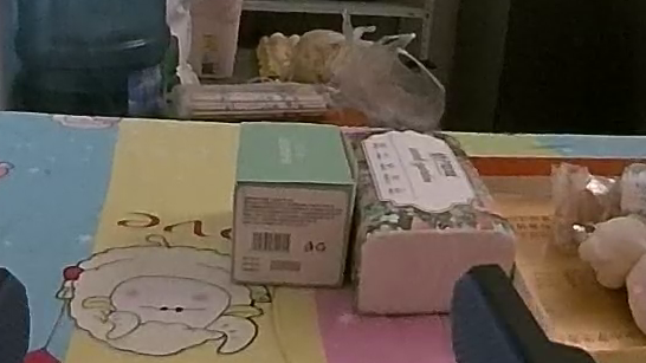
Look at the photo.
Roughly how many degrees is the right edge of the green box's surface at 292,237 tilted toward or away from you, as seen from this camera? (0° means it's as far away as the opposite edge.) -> away from me by 2°
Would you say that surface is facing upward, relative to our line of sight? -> nope
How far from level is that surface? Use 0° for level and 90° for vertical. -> 86°
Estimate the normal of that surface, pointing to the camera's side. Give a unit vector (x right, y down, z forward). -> (0.07, 0.39, -0.92)
